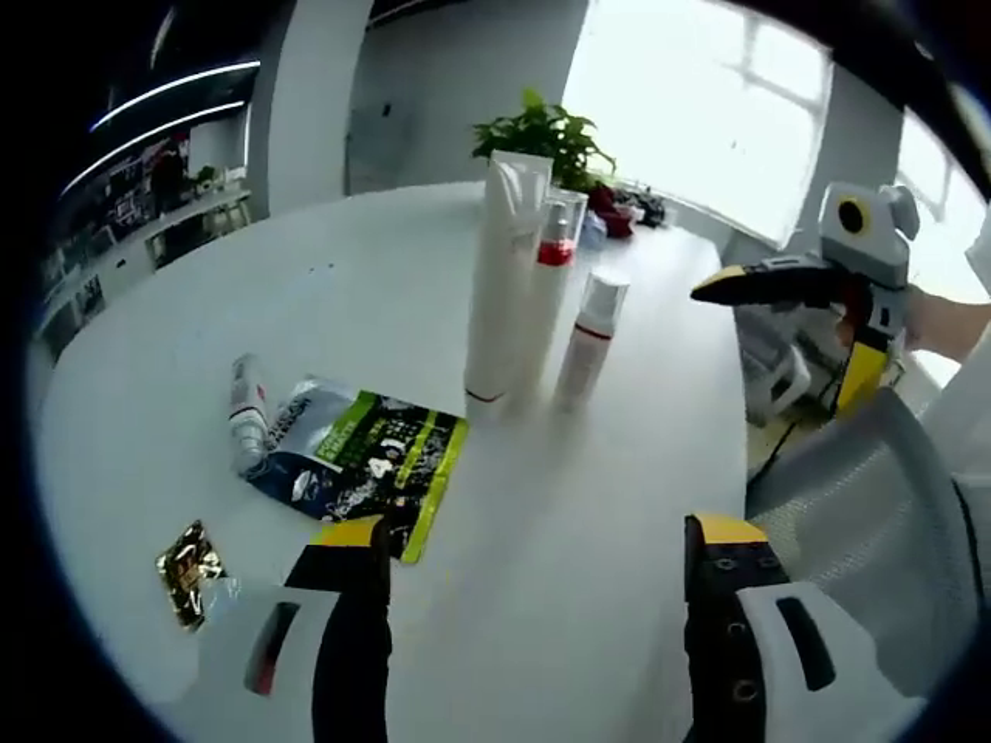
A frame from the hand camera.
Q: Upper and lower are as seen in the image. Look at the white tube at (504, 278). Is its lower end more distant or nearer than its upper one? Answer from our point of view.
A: More distant
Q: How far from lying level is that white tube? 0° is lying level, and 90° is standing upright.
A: 88 deg
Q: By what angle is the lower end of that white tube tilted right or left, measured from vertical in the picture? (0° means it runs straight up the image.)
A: Left by 9 deg
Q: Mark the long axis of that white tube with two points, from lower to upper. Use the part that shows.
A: (486, 404) and (525, 154)
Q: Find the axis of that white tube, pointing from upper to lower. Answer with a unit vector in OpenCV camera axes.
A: (-0.11, 0.78, 0.61)
